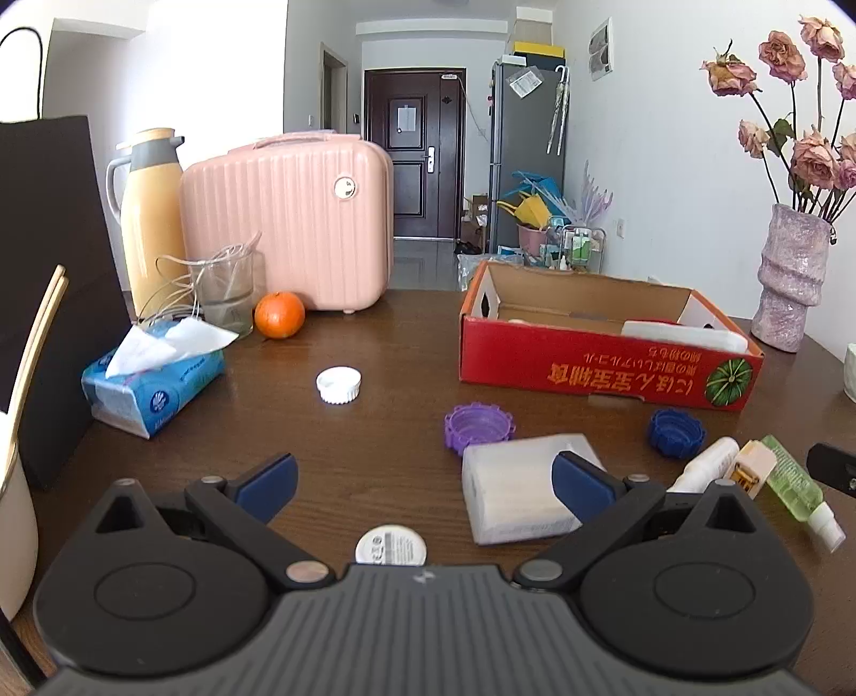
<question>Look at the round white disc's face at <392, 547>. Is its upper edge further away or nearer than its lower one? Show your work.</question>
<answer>Normal (right, down, forward): (0.02, -0.88, -0.48)
Result: further away</answer>
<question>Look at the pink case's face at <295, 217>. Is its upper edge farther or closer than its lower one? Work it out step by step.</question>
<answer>Normal (right, down, forward): (-0.01, 0.46, -0.89)
Result: closer</answer>
